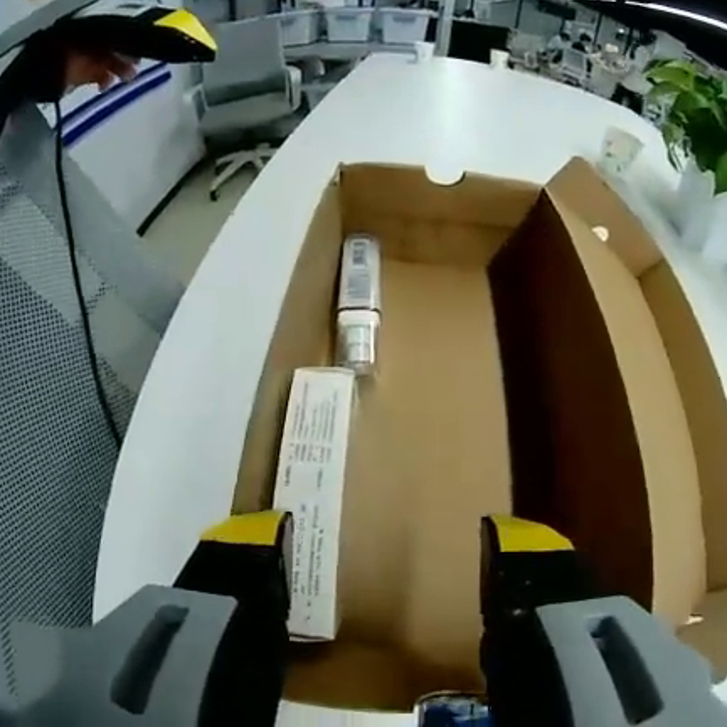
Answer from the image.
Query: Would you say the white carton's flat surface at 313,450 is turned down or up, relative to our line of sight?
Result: Up.
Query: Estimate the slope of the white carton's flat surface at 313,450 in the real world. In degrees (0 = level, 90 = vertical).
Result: 3 degrees.
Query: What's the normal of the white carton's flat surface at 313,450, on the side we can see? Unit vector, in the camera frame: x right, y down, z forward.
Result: [0.05, -0.52, -0.85]
